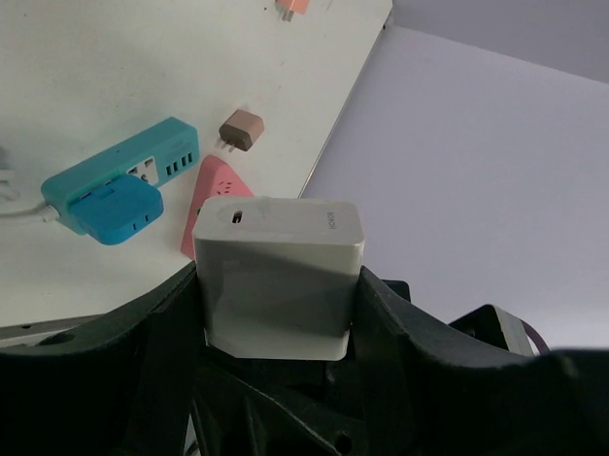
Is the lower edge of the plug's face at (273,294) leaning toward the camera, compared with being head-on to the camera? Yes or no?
No
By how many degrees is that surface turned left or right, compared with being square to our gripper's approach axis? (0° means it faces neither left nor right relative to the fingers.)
Right by 1 degree
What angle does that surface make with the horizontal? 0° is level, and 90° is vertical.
58 degrees
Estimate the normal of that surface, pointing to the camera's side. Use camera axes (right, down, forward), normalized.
x=0.03, y=0.55, z=-0.84
